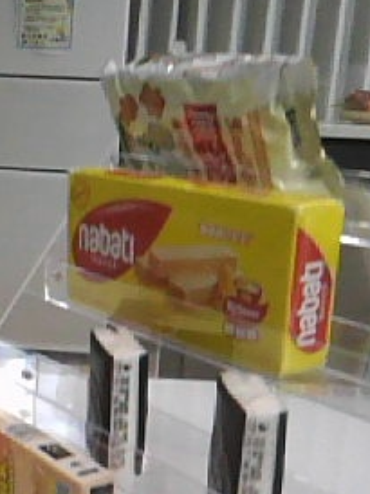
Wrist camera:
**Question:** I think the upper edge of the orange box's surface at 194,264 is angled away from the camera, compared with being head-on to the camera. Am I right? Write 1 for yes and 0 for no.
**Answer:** 0

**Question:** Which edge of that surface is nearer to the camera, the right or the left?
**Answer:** right

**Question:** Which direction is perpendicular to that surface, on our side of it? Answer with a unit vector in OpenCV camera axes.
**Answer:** [-0.72, 0.09, -0.68]

